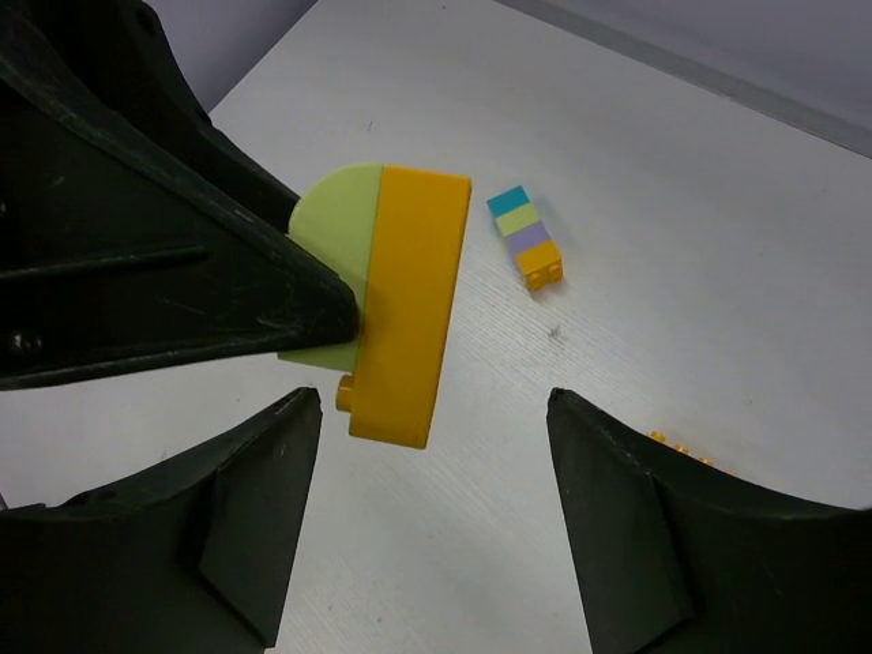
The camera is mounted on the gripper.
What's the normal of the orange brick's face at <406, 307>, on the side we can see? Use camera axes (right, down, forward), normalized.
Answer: (-0.04, 0.16, -0.99)
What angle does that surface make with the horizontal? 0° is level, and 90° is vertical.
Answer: 31 degrees.
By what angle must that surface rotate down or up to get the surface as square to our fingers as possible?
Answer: Turn it down by 40 degrees.
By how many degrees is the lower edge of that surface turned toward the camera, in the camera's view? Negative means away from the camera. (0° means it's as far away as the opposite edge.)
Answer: -7
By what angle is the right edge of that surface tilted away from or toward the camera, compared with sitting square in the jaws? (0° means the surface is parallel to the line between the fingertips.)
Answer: Toward by 2 degrees.
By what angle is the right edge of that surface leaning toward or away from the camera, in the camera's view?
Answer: Toward by 5 degrees.
